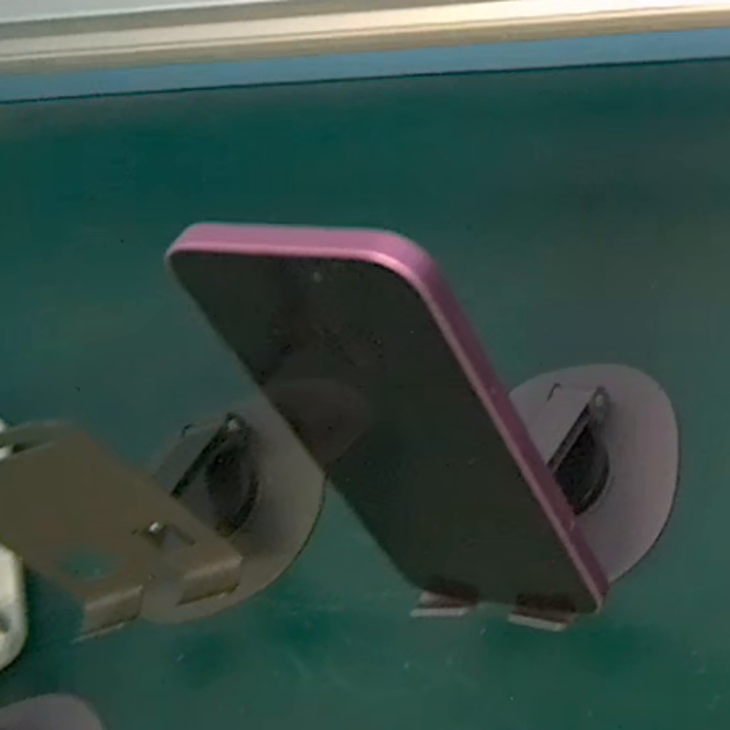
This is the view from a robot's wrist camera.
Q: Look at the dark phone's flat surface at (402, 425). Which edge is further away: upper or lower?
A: The lower edge.
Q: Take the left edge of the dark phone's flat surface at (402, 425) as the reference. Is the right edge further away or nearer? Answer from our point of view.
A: Nearer.
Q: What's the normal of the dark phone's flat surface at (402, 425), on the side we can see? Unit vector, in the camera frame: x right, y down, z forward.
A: x=-0.46, y=0.73, z=-0.51
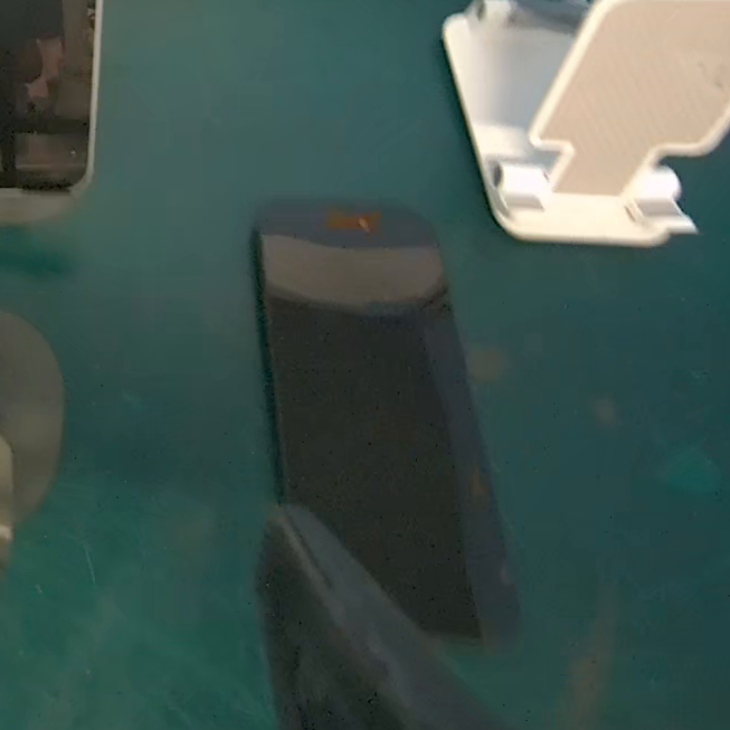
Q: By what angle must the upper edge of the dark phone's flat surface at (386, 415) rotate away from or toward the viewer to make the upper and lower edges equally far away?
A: Turn it 14 degrees toward the viewer.
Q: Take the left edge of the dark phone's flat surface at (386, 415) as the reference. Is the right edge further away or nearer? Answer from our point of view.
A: Further away.
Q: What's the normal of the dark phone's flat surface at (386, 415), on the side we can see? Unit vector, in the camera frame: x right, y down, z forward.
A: x=0.34, y=-0.27, z=-0.90
